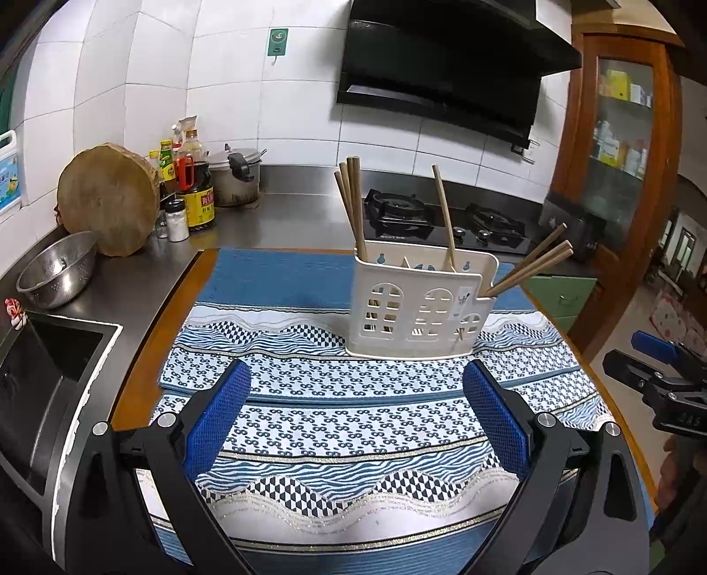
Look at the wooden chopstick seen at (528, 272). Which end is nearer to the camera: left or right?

the right end

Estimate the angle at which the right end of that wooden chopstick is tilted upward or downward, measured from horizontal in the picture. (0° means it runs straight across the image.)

30 degrees upward

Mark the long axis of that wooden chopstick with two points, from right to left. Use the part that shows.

(571, 246) and (483, 297)

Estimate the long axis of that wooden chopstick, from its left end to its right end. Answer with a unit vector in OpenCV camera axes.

(0.59, -0.44, -0.68)

